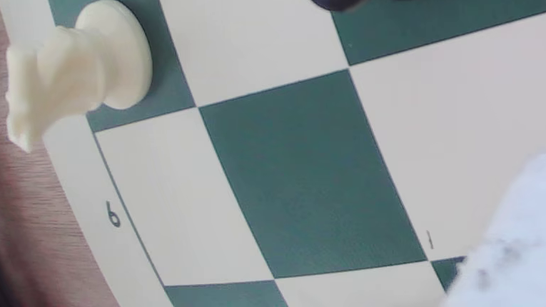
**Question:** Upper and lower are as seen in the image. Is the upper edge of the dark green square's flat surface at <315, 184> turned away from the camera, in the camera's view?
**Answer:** no

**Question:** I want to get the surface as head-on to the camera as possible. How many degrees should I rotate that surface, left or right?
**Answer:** turn it right by 29°

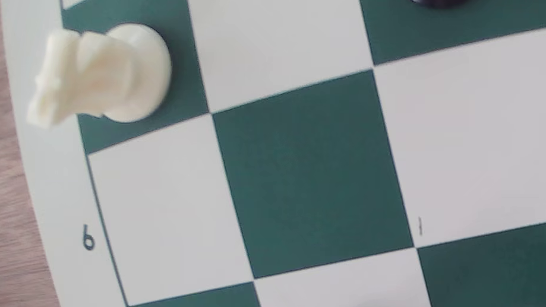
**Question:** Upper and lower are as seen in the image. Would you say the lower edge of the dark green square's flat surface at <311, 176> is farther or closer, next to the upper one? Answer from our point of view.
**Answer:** farther

